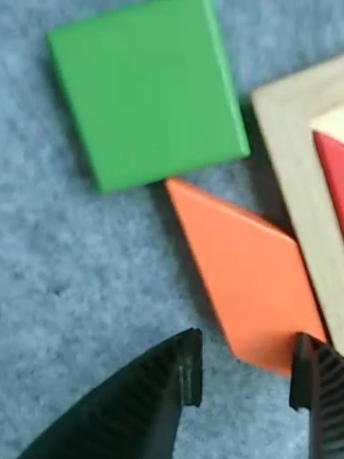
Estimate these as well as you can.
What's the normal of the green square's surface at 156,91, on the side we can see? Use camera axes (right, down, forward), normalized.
(-0.13, 0.30, -0.95)
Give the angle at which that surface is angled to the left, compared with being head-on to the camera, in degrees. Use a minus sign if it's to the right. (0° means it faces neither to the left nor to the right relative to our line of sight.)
9
